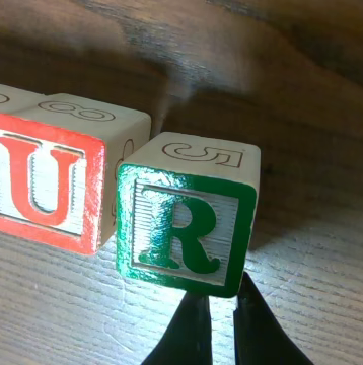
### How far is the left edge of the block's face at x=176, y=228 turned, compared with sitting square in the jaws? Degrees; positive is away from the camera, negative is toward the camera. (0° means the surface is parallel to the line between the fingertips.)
8

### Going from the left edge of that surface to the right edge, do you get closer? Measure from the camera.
Yes

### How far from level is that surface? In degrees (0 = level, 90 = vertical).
5°

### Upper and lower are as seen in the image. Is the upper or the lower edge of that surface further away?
The lower edge

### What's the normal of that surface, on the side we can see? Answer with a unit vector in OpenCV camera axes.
(-0.23, 0.28, -0.93)

